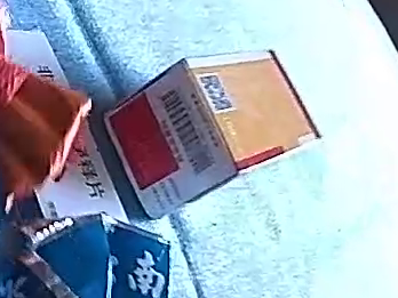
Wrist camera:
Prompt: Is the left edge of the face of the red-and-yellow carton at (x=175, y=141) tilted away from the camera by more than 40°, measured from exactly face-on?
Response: no

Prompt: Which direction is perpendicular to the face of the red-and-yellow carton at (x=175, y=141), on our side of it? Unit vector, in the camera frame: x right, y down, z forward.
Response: [-0.47, 0.11, -0.87]

